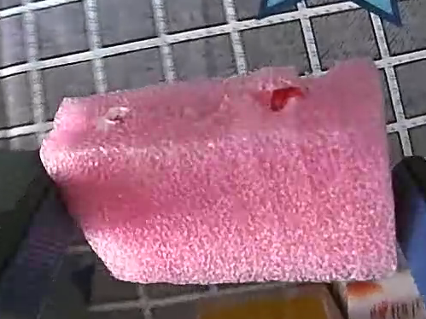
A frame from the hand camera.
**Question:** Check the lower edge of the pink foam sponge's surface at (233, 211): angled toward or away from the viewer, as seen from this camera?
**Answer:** Away from the viewer

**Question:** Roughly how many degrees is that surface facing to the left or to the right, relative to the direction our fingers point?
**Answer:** To the left by 8°

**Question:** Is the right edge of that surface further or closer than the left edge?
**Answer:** Closer

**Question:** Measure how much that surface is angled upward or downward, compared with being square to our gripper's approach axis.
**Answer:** Downward by 14°

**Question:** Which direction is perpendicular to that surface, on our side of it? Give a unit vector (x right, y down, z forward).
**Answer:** [-0.16, 0.68, -0.71]

